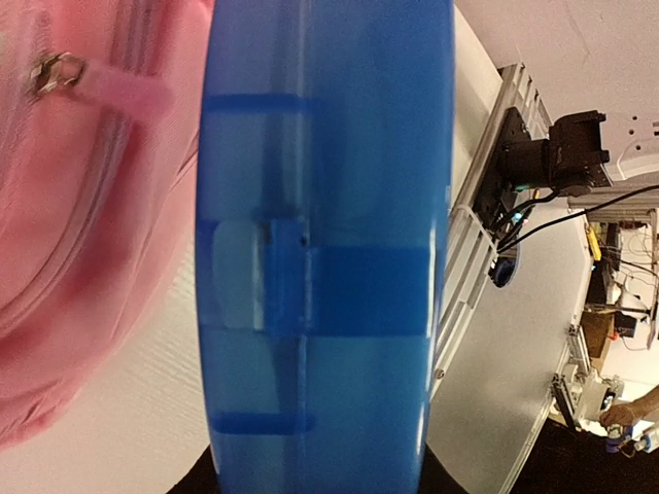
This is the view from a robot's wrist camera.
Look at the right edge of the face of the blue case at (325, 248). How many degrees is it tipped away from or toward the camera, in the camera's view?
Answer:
away by 1 degree
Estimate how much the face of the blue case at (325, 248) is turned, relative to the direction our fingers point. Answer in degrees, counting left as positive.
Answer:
-1
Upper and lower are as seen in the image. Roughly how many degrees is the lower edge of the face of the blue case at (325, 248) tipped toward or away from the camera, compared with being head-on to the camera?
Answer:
away by 3 degrees
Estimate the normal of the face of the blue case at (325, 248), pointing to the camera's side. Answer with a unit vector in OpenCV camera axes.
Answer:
x=0.03, y=0.05, z=-1.00
